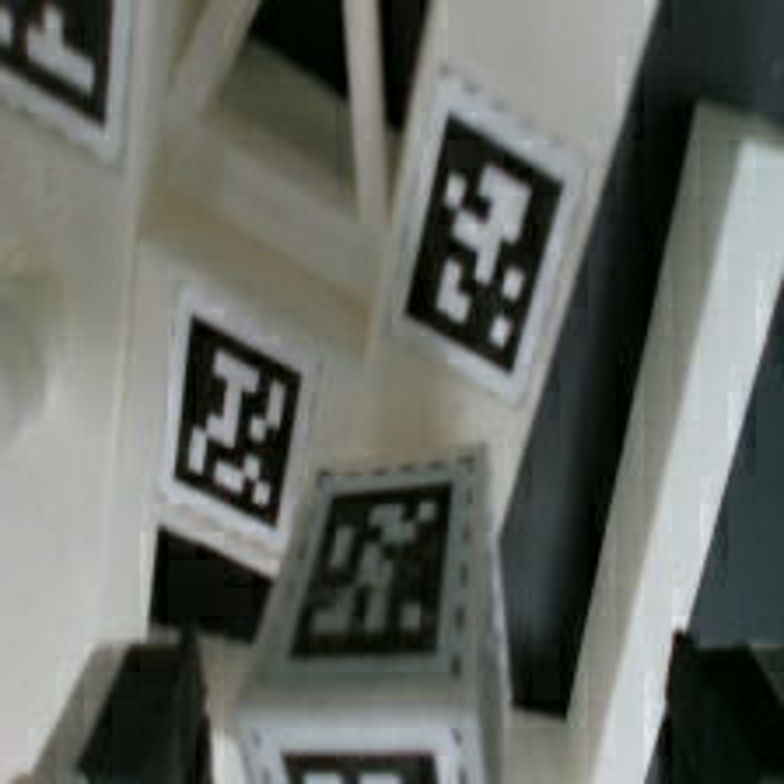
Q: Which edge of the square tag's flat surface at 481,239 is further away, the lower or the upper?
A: the lower edge
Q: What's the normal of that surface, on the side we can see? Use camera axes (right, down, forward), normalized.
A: x=-0.08, y=0.44, z=-0.89
